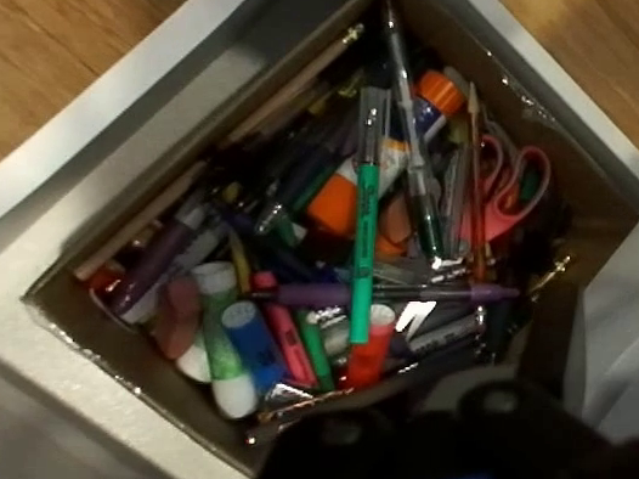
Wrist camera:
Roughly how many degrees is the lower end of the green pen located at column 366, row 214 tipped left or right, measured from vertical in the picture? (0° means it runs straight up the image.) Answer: Left by 3 degrees.
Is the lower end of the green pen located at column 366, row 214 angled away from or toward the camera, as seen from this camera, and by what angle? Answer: Toward by 7 degrees.
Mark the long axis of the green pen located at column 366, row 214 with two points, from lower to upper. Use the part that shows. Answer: column 358, row 343 and column 373, row 86
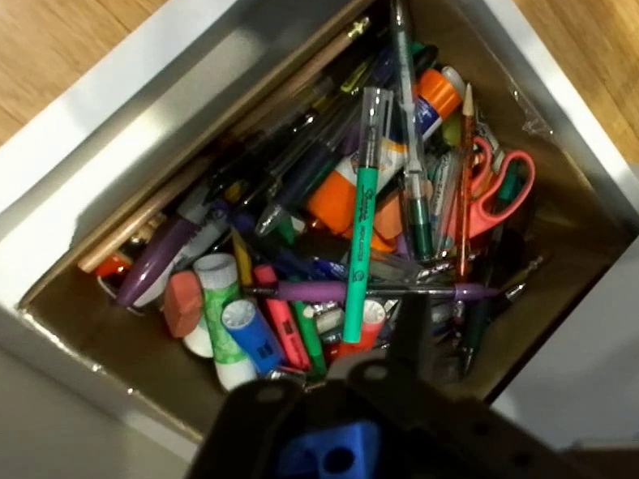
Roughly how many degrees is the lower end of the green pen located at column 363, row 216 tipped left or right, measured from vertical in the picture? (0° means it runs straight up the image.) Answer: Left by 6 degrees.
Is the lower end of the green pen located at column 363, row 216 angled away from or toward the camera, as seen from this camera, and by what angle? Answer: 0 degrees.
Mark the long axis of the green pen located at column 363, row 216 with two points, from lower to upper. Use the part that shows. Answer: column 351, row 343 and column 376, row 87
